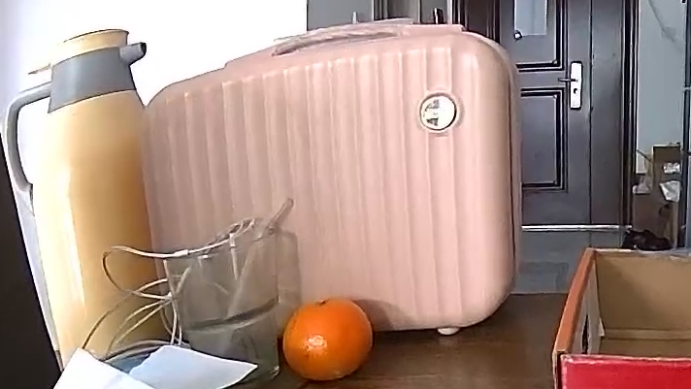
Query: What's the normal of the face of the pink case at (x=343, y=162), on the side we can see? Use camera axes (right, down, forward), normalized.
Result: (-0.29, 0.15, -0.94)
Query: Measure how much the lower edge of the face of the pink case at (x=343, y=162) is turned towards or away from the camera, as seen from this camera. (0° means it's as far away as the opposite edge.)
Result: away from the camera by 7 degrees
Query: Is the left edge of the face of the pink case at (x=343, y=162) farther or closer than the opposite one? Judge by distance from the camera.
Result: farther
